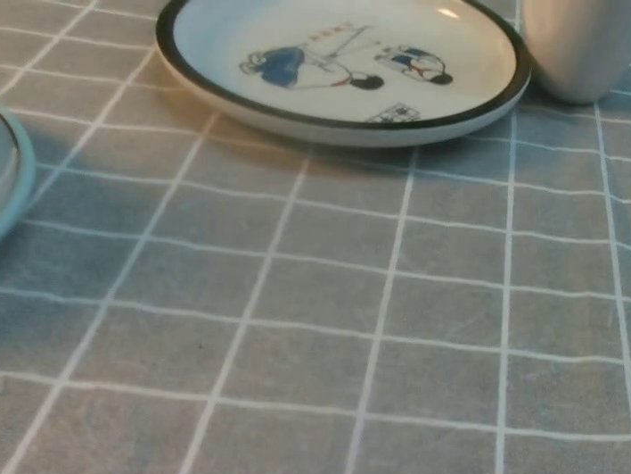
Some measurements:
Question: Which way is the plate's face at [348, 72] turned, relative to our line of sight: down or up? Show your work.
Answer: Normal (right, down, forward): [-0.02, -0.78, -0.62]
Result: up

